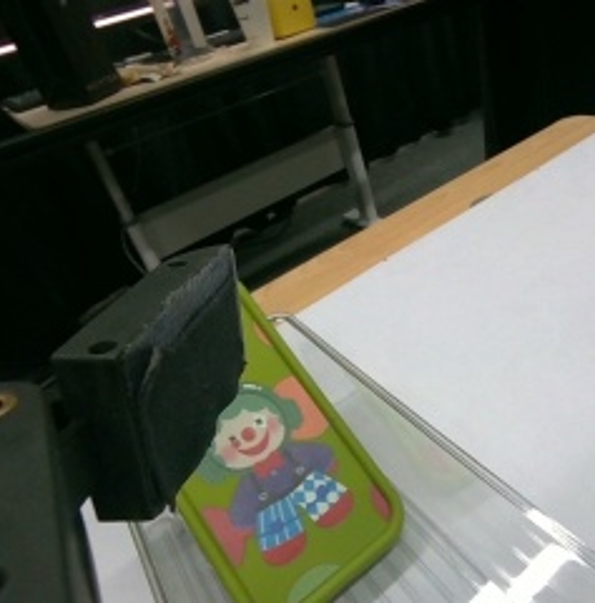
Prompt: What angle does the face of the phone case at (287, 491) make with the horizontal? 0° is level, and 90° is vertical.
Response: 34 deg.

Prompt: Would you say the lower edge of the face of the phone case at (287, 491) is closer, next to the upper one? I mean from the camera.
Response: Yes.

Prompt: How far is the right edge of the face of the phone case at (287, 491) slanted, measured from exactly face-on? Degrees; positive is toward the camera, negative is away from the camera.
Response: 1

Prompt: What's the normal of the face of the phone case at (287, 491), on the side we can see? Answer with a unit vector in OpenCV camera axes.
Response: x=0.00, y=-0.48, z=-0.88

